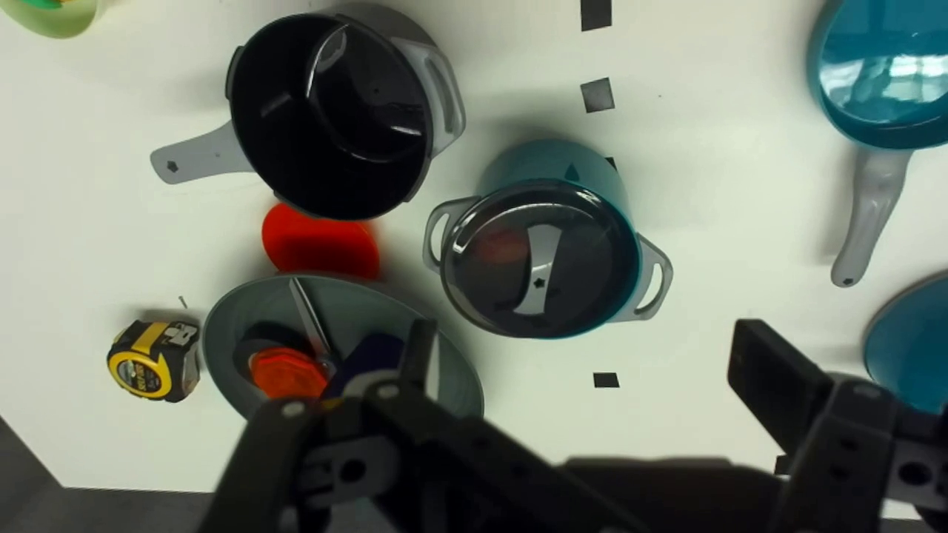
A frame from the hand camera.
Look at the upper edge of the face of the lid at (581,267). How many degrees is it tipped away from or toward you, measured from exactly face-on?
35 degrees toward
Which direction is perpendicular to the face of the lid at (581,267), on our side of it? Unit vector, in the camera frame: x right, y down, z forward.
(-0.05, 0.56, -0.83)
